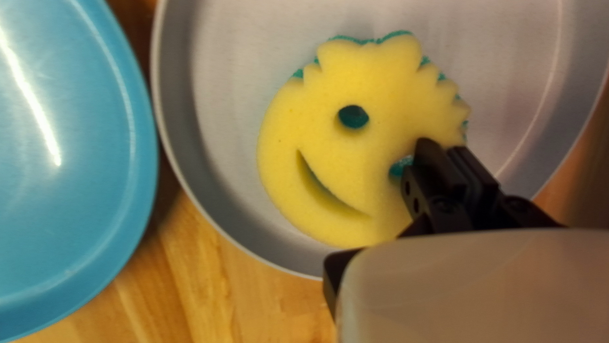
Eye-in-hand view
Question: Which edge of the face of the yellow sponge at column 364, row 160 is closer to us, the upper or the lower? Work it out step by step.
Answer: Normal (right, down, forward): x=-0.10, y=0.35, z=-0.93
Result: upper

